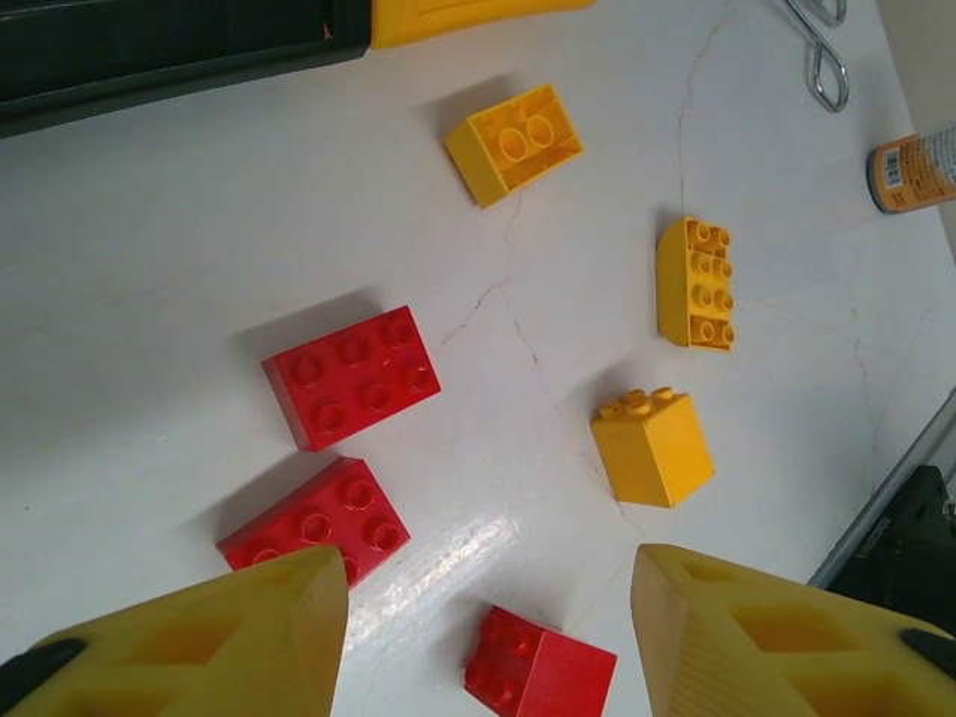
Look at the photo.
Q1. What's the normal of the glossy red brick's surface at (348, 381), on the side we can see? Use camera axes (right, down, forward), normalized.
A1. x=0.48, y=-0.12, z=-0.87

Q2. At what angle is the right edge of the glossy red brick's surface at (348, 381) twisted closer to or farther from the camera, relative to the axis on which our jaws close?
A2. 30 degrees farther

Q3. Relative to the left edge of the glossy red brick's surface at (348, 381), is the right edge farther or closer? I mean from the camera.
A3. farther

